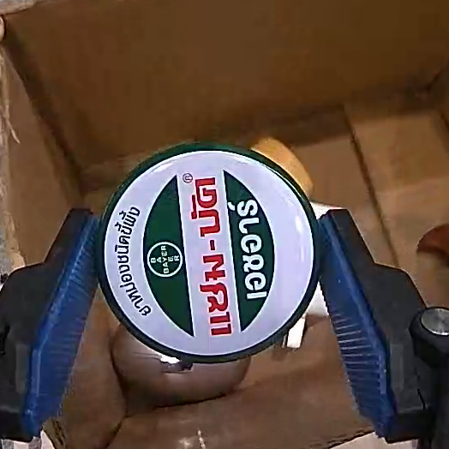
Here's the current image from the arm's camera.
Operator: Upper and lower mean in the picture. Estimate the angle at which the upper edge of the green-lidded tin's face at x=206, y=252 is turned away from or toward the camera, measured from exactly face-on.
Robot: Toward the camera by 3 degrees.
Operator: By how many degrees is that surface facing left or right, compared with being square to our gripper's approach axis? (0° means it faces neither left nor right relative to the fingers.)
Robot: Right by 1 degree.
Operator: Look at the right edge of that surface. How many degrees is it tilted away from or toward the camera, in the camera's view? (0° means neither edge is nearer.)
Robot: Away from the camera by 1 degree.
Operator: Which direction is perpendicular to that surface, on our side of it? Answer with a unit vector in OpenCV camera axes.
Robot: [0.05, 0.00, -1.00]
